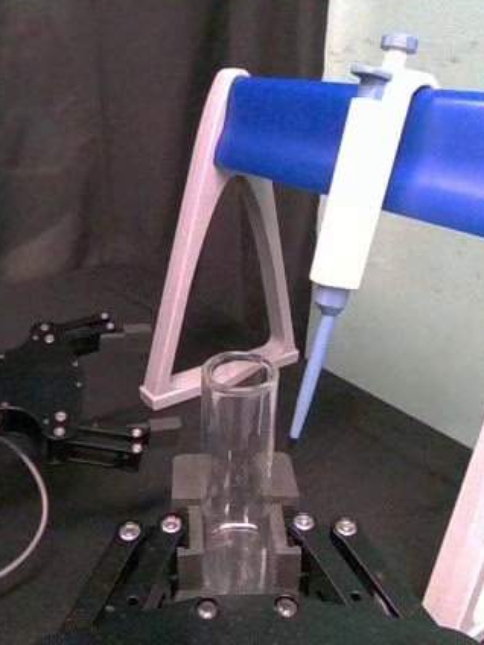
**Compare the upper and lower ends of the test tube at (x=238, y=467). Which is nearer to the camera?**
upper

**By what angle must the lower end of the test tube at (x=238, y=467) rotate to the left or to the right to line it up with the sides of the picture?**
0°

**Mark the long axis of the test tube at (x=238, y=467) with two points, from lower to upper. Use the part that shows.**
(x=237, y=595) and (x=238, y=352)

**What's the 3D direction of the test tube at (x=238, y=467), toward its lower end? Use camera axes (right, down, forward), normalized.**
[0.00, 0.95, 0.33]

